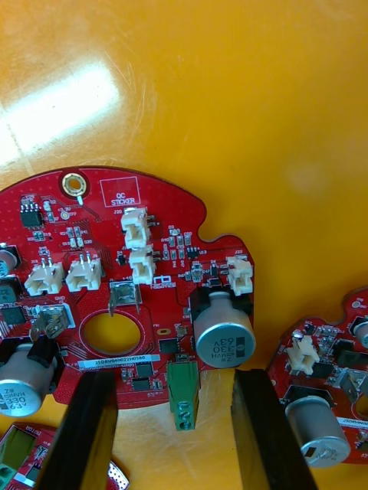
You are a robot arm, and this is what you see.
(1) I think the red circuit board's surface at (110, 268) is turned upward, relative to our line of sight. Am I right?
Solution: no
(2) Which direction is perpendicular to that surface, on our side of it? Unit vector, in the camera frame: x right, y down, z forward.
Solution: (0.04, 0.45, -0.89)
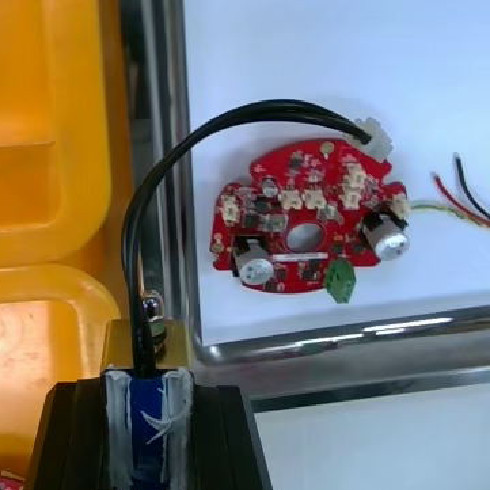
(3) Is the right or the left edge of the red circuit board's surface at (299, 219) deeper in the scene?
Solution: right
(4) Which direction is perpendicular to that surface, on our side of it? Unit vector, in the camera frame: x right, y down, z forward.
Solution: (0.22, 0.64, -0.73)
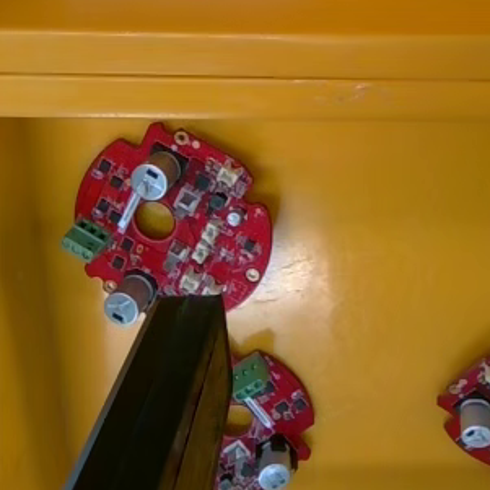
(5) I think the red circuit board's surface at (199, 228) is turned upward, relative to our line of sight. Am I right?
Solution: no
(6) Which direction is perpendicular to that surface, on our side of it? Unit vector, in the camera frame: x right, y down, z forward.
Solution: (-0.28, 0.52, -0.80)
